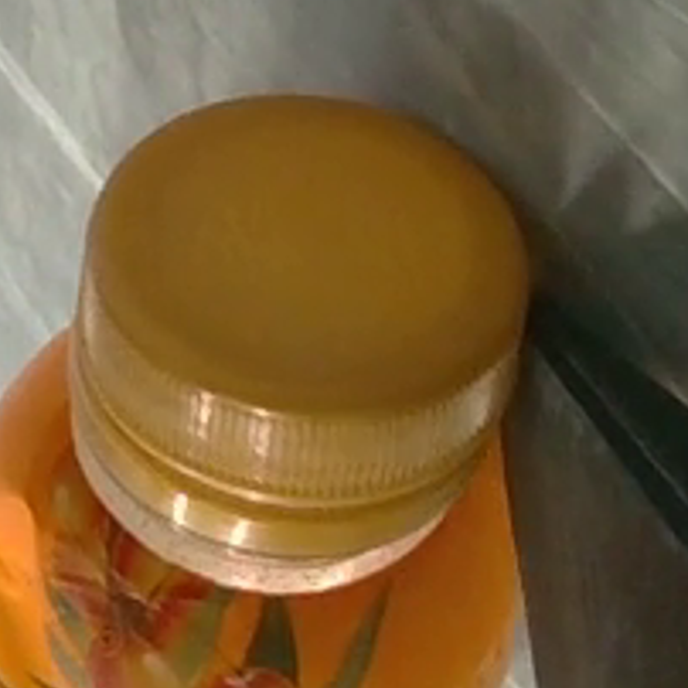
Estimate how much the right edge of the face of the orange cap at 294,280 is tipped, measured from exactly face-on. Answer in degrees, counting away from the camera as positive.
5
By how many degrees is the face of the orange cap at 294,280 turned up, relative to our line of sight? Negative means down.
32
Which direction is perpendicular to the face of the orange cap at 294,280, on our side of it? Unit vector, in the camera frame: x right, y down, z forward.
[0.10, -0.49, -0.87]
